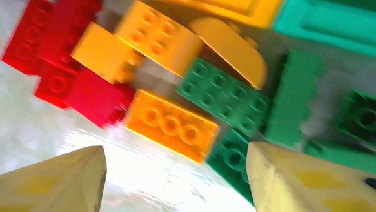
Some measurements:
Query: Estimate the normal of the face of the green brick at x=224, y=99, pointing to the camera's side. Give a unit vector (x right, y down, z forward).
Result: x=-0.10, y=0.11, z=-0.99
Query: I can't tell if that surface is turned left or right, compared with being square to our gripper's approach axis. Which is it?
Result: Left
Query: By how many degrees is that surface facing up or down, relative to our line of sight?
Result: 5° down
